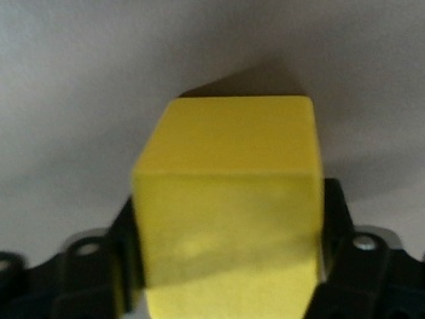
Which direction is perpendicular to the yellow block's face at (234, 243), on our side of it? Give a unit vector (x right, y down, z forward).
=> x=-0.15, y=0.47, z=-0.87
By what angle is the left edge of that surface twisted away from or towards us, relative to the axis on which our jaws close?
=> 3° away
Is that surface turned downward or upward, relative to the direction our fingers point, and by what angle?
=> 6° down
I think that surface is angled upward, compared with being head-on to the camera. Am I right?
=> No
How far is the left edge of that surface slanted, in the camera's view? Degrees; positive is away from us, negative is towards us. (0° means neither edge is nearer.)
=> 7
